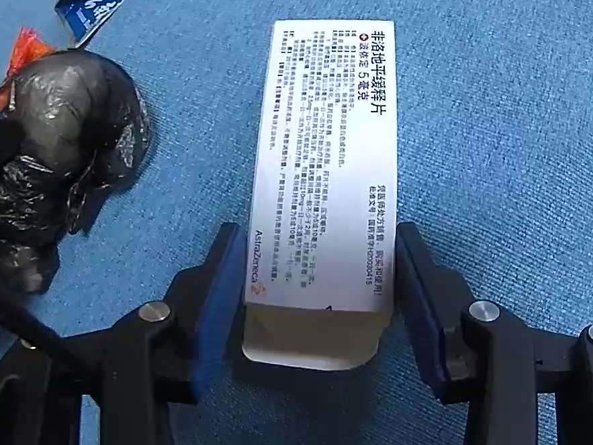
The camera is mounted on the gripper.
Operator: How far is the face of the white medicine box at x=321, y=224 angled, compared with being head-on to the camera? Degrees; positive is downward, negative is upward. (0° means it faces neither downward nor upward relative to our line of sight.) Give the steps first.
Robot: Normal (right, down, forward): [-0.18, -0.31, -0.93]
Result: -18
